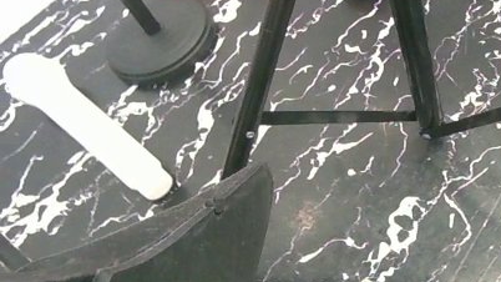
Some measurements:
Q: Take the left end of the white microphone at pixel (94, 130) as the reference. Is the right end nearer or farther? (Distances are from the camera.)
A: Nearer.
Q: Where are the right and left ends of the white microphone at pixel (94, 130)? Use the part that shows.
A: (166, 193) and (11, 57)
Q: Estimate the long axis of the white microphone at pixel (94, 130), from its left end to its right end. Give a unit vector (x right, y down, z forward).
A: (0.65, 0.49, -0.58)
